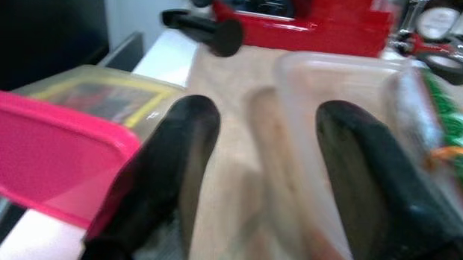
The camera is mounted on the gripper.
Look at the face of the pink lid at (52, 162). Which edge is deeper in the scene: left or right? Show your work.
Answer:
Normal (right, down, forward): x=-0.32, y=0.48, z=-0.82
Result: Left.
